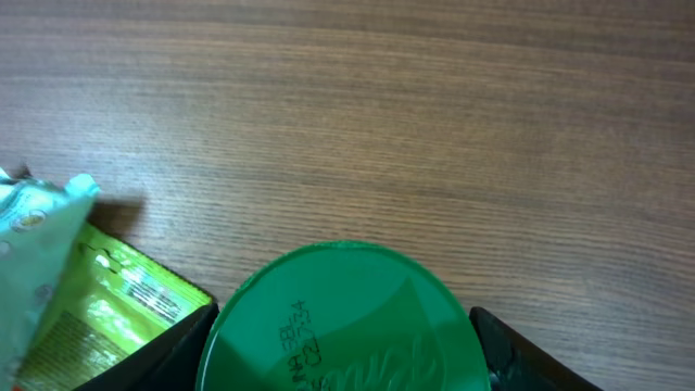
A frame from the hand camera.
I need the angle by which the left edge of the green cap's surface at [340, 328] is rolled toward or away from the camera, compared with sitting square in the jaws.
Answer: 2° toward
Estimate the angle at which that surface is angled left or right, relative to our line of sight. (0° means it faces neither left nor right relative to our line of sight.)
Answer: 1° right
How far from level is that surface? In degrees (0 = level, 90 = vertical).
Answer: 3°
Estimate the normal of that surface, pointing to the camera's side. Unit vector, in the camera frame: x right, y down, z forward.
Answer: (0.04, -0.22, -0.97)
